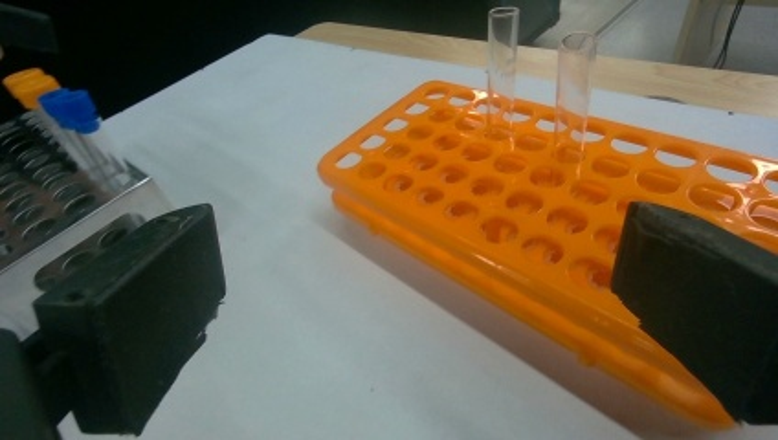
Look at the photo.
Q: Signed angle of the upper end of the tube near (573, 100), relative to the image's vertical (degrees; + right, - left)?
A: 6
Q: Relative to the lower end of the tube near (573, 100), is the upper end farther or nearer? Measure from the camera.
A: nearer
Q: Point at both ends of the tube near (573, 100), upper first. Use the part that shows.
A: (580, 33) and (566, 161)
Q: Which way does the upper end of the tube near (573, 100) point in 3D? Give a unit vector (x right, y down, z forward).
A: x=-0.28, y=-0.53, z=-0.80
